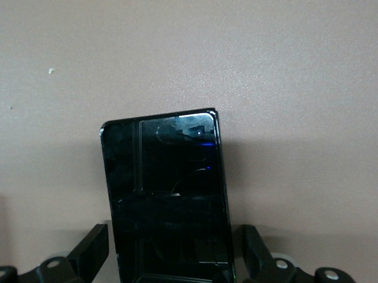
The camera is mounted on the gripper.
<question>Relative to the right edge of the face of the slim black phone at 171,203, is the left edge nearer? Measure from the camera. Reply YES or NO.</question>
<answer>NO</answer>
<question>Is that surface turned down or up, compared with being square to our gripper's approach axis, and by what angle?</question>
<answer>up by 1°</answer>
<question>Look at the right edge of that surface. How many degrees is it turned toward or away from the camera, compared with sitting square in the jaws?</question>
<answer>toward by 7°</answer>
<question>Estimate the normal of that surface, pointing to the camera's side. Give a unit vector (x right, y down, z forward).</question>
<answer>(-0.13, 0.05, -0.99)</answer>
